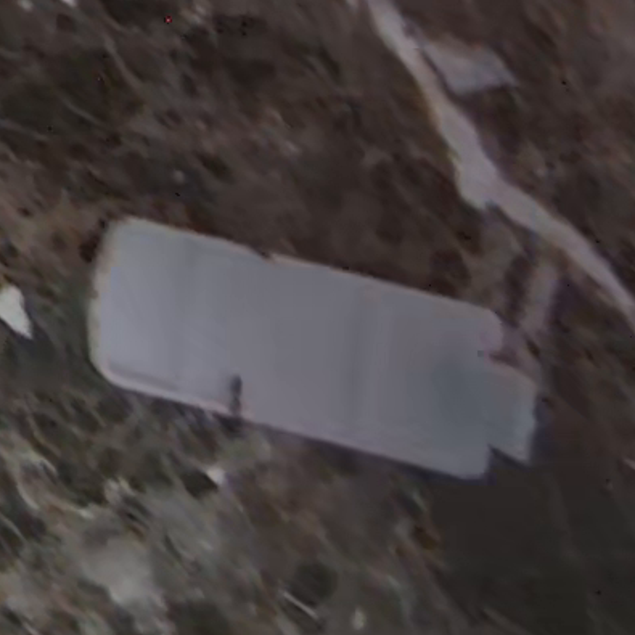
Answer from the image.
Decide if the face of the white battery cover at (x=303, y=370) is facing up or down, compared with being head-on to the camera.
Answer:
Down.
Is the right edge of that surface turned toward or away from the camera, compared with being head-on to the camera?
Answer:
Away.
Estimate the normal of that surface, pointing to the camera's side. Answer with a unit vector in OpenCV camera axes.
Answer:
[0.53, 0.32, -0.79]
